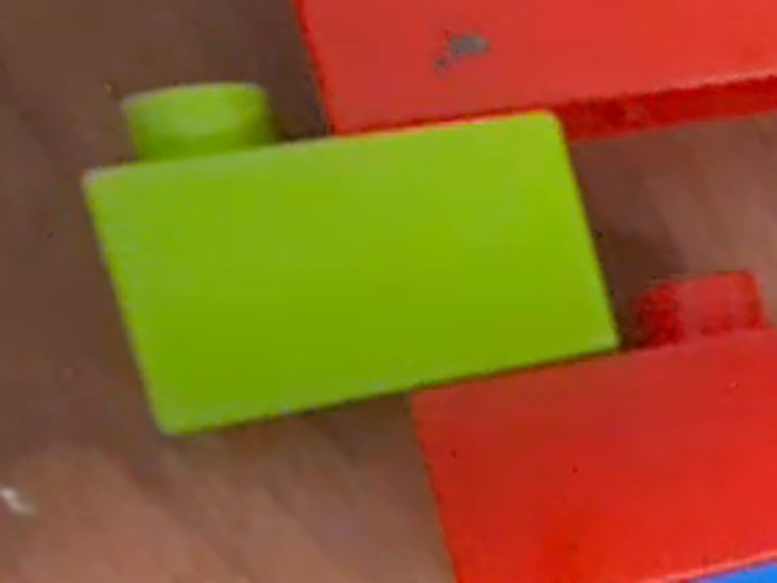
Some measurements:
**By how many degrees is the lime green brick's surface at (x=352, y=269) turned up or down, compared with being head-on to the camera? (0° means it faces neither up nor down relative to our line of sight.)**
up by 2°

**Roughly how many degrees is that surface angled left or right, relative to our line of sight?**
left by 2°

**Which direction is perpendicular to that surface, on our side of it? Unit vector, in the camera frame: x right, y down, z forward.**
x=-0.02, y=-0.03, z=-1.00

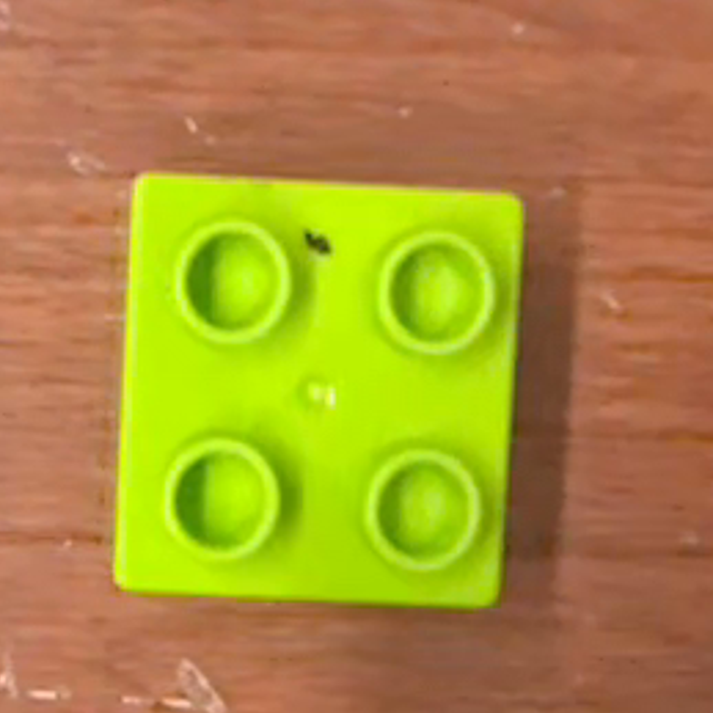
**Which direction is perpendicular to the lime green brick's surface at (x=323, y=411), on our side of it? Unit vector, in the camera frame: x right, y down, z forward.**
x=0.09, y=0.09, z=-0.99

